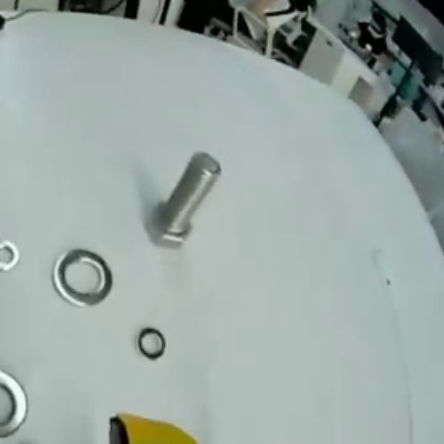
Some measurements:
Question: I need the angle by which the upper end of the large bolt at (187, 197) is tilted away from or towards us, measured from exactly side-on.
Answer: Towards by 39°

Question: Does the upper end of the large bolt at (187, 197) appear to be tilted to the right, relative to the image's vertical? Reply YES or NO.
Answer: YES

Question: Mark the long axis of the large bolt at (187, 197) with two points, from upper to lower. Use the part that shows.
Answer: (209, 155) and (163, 239)

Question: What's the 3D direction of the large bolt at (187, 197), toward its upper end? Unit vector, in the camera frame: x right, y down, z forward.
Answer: x=0.49, y=-0.63, z=-0.61

